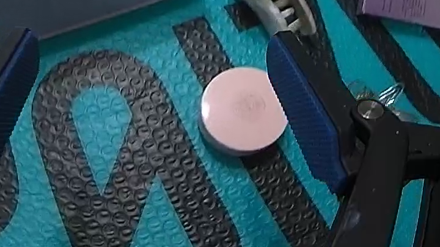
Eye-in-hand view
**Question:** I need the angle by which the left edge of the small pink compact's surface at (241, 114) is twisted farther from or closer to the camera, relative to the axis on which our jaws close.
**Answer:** farther from the camera by 1 degree

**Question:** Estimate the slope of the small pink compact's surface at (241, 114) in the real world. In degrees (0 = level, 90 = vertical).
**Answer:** 1 degree

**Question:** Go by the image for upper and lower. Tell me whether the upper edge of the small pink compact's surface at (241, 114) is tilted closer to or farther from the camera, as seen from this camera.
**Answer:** farther from the camera

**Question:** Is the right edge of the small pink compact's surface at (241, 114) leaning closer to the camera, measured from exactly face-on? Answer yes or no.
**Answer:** no

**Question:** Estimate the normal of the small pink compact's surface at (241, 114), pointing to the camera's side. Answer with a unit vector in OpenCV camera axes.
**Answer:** (0.16, -0.27, -0.95)

